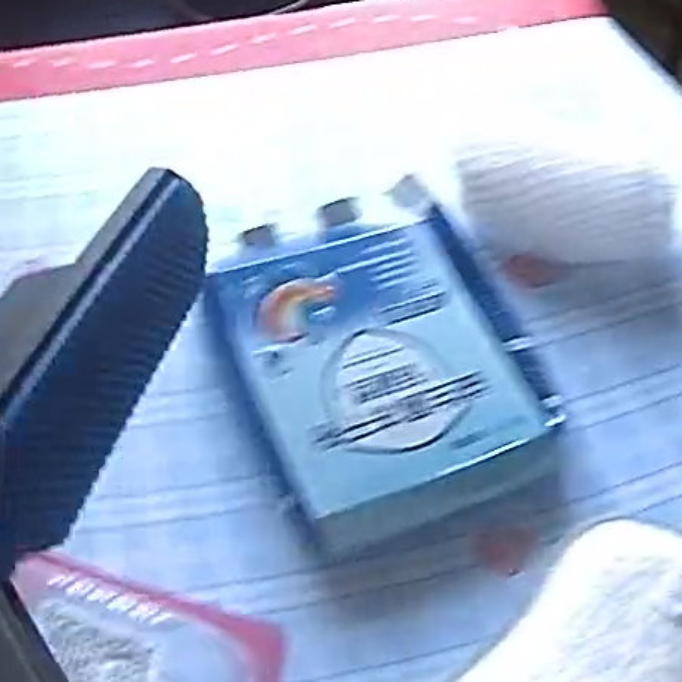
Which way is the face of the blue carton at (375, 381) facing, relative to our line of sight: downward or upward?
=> upward
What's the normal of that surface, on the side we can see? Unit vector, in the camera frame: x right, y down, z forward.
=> (0.02, -0.51, -0.86)
